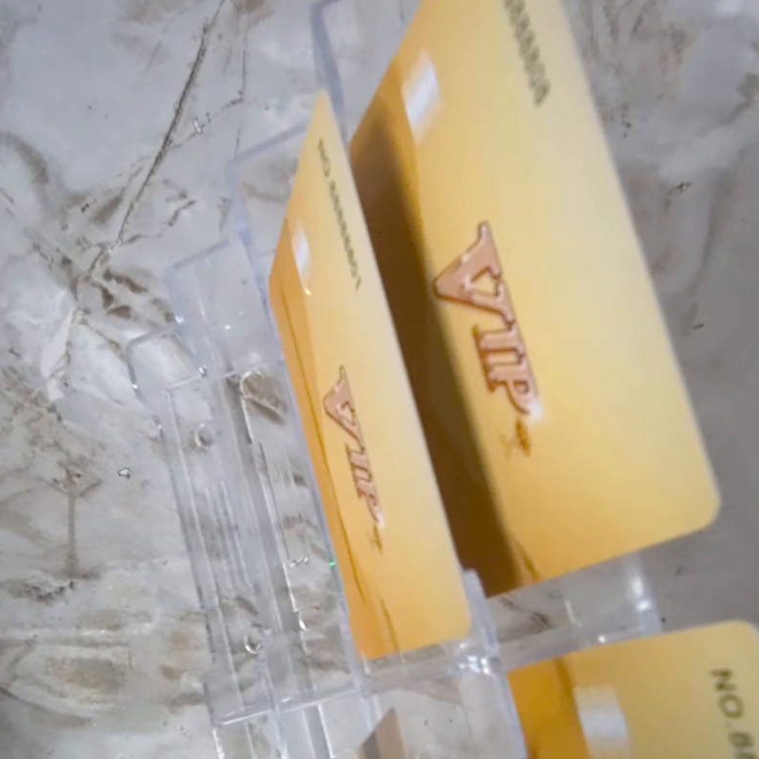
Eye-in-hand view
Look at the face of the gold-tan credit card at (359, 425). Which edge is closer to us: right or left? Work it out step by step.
Normal (right, down, forward): [-0.91, 0.10, -0.41]
Result: right
